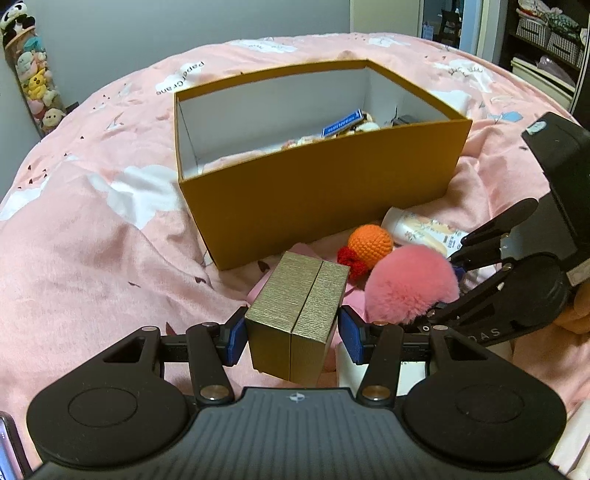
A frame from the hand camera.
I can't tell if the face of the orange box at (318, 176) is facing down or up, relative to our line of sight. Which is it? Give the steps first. Normal (right, down, forward): x=0.36, y=0.70, z=-0.61
Result: down
